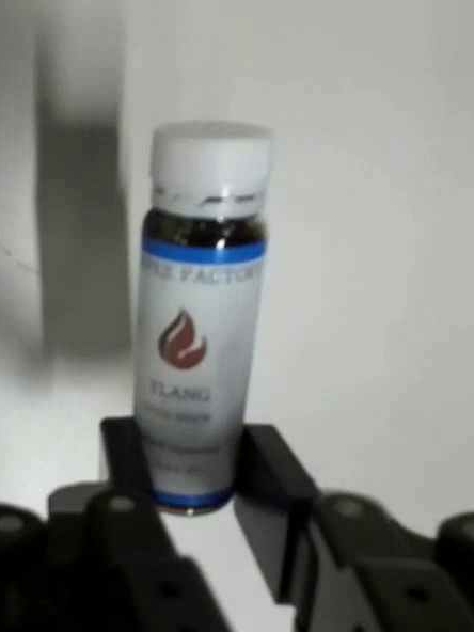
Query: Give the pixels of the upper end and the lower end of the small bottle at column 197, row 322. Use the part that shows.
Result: column 213, row 122 and column 182, row 513
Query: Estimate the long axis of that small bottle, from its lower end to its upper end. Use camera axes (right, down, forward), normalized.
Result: [0.08, -0.95, -0.30]
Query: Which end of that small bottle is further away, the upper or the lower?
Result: the lower end
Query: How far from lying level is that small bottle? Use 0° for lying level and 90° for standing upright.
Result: 8 degrees
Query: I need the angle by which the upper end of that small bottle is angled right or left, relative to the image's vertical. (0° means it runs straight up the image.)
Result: right by 5 degrees
